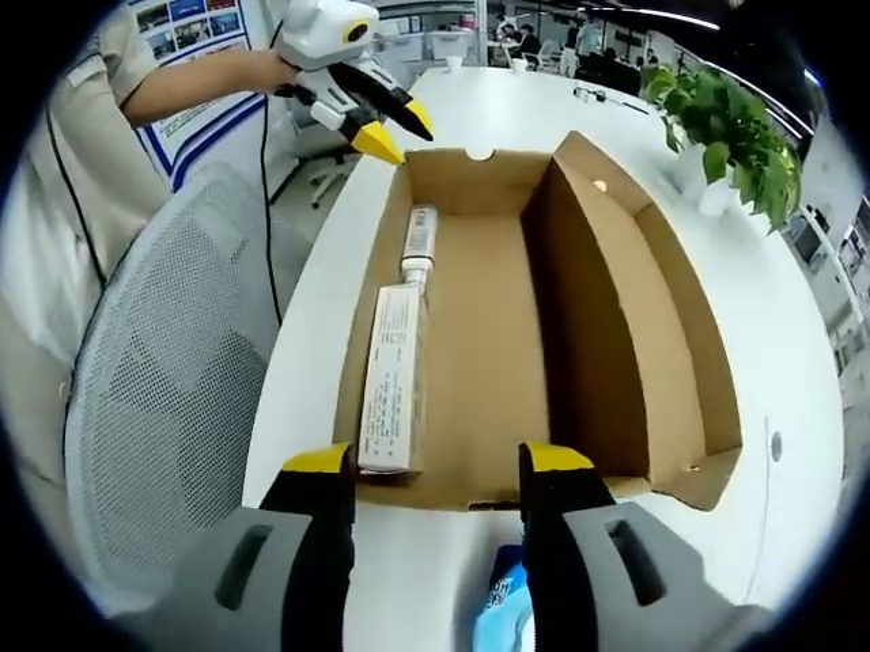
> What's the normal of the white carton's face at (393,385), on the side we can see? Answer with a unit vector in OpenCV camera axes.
[-0.02, -0.50, -0.87]
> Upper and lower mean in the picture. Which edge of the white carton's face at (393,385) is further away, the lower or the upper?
the upper edge
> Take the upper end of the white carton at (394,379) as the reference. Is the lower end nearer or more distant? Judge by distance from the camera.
nearer
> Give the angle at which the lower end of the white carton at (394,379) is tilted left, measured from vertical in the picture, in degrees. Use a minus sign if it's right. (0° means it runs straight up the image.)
5
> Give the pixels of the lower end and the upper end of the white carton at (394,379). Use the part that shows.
(387,474) and (404,284)
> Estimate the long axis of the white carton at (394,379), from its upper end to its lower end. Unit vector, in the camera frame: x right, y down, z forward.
[-0.03, 0.87, -0.49]
